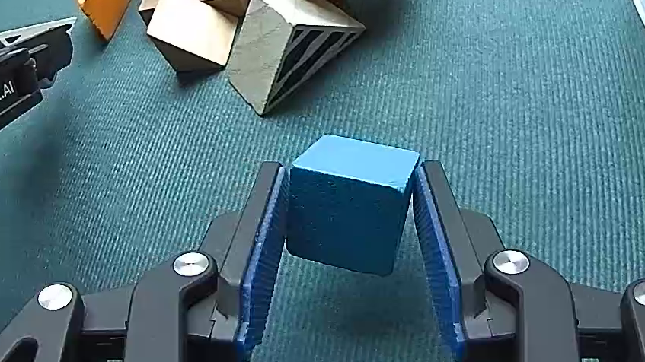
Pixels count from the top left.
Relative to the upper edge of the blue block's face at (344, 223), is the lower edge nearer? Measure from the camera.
No.
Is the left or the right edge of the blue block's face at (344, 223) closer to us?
Right.
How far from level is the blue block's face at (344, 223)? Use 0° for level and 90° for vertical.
52°.
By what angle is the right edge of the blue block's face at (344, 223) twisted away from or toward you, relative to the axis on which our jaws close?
Toward by 12°.
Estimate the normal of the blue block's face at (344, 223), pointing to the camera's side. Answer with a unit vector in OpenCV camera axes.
x=-0.27, y=0.48, z=-0.83
